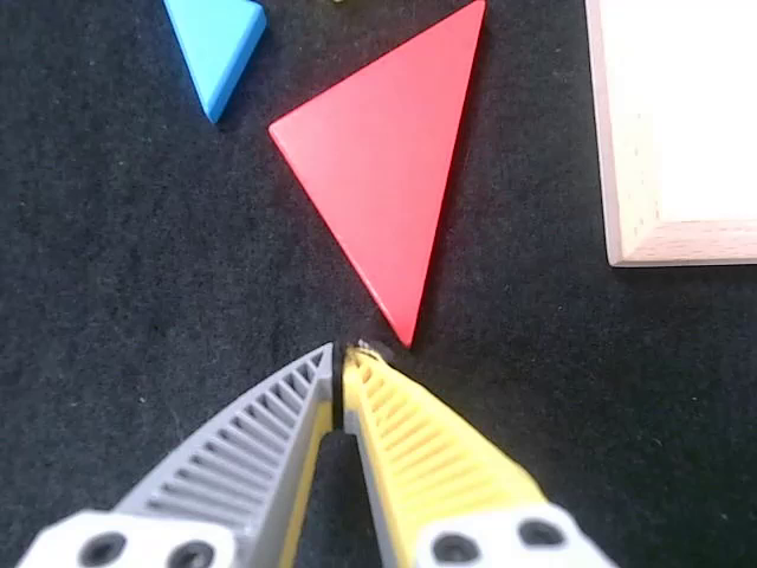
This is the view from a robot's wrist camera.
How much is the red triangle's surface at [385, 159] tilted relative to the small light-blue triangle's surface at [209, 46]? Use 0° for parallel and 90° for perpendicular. 4 degrees.
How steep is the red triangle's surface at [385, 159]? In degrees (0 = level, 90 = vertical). 2 degrees.
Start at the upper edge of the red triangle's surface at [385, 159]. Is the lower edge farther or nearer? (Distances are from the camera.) Nearer.
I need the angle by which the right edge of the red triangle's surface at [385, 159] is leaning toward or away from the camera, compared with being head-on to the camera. Away by 1 degree.
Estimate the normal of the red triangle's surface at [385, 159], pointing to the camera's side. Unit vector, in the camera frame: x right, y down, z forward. [0.00, -0.11, -0.99]
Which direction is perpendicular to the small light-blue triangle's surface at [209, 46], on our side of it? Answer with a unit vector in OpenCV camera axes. [-0.01, -0.04, -1.00]
